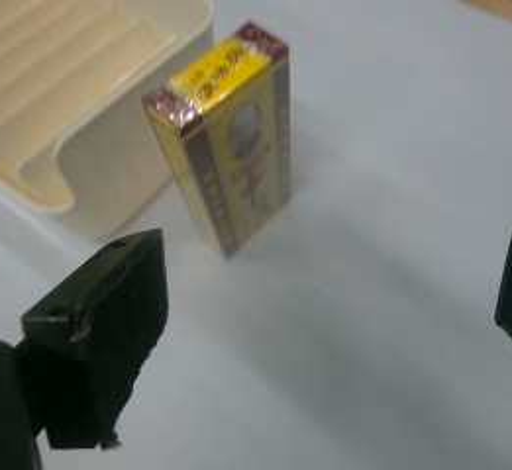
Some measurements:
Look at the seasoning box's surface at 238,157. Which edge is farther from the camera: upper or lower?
lower

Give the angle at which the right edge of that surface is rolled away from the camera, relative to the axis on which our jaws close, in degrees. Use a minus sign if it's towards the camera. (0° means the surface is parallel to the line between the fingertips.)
47

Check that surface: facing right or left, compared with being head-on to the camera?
right

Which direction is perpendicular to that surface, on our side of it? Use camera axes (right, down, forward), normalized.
x=0.70, y=0.61, z=-0.36

